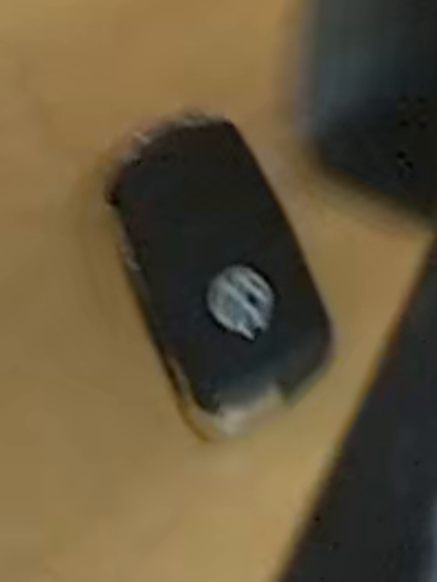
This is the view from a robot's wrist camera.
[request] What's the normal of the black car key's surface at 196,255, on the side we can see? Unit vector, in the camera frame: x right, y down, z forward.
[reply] (-0.02, -0.44, -0.90)
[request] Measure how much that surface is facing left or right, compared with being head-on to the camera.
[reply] 2 degrees left
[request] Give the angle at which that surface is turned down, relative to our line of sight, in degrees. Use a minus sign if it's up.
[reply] -27
